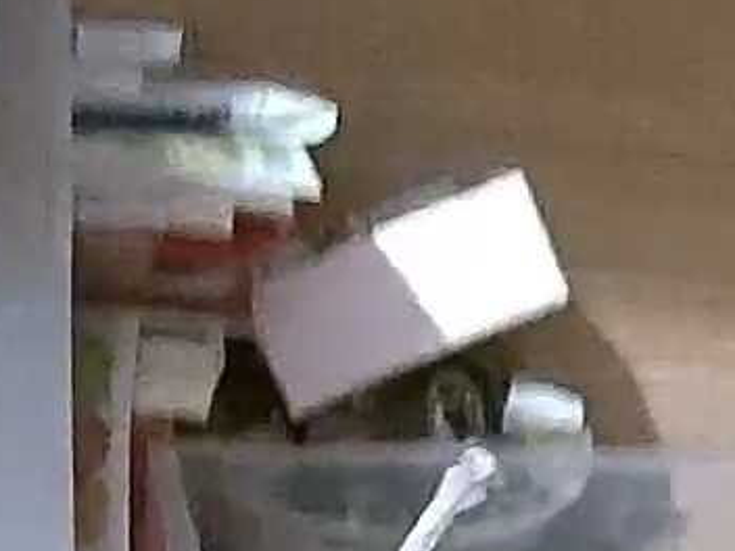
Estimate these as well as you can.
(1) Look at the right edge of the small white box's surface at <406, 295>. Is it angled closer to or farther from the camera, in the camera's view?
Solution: Farther.
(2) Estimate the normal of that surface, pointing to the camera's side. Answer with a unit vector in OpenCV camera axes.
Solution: (0.15, 0.11, -0.98)
